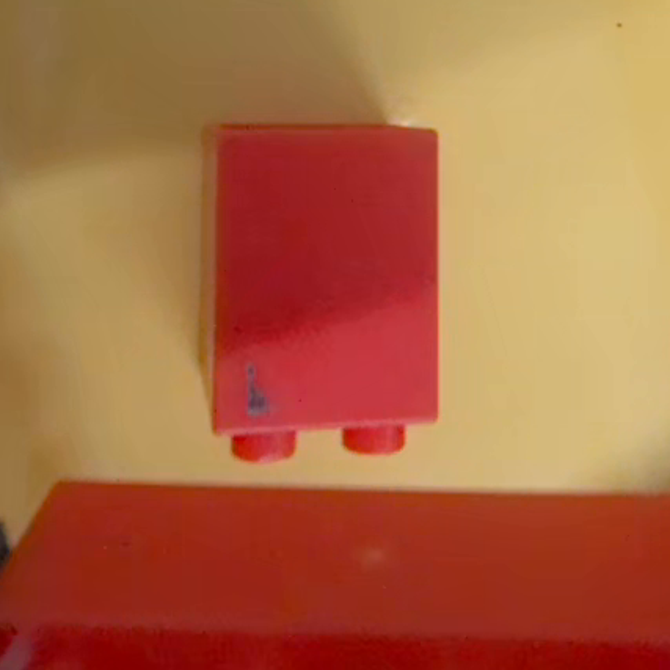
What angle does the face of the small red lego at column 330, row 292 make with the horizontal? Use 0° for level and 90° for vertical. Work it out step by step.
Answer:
Normal (right, down, forward): [0.17, 0.22, -0.96]
Up: [0.22, 0.18, -0.96]
Result: 4°.
